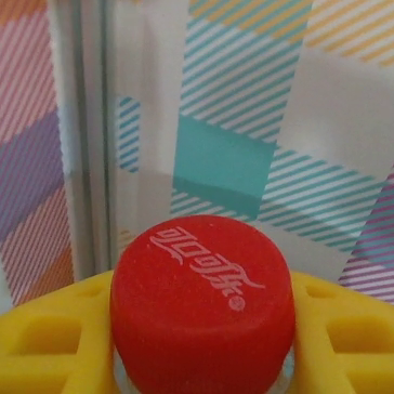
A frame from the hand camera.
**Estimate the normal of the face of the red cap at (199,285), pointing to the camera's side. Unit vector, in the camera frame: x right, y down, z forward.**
(-0.01, -0.80, -0.60)

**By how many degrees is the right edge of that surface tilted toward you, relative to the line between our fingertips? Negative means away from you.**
0

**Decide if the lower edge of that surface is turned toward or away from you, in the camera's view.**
Toward.

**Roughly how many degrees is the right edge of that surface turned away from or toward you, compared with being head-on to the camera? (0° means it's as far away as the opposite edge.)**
1° toward.

